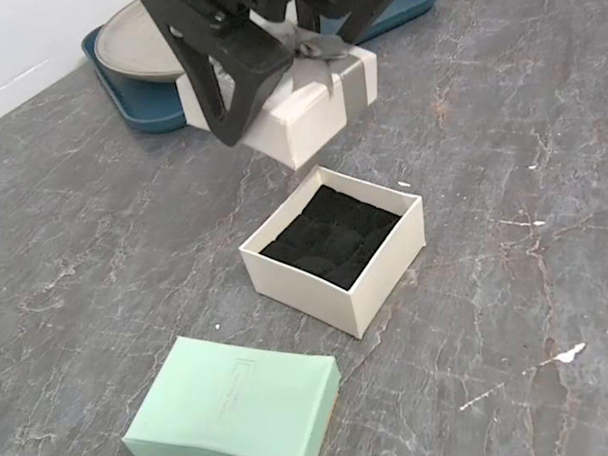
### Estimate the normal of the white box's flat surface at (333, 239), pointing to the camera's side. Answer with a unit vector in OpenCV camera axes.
(-0.25, -0.68, -0.69)

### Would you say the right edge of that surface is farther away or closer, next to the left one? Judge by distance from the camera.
Closer

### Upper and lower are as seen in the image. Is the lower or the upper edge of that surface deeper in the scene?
The upper edge

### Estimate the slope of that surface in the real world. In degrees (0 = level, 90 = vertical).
4°

